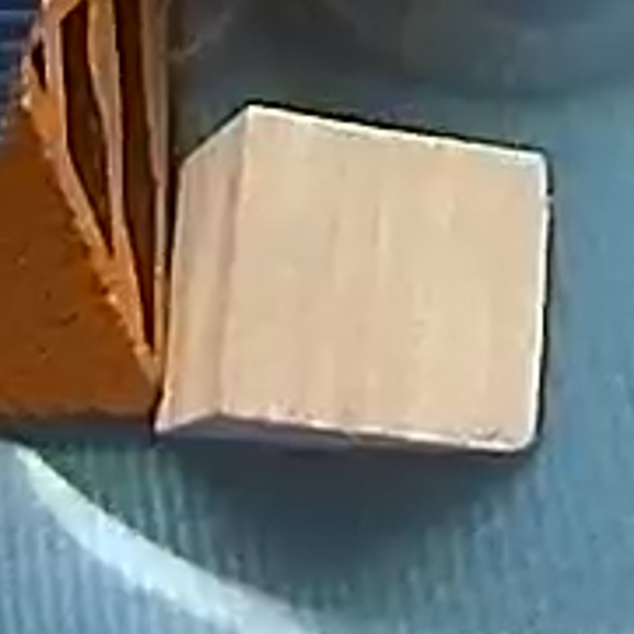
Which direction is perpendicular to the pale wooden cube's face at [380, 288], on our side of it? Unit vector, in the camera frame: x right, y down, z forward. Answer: (0.10, -0.14, -0.98)
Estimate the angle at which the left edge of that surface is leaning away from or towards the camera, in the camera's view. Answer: towards by 8°
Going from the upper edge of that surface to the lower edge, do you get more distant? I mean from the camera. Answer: no
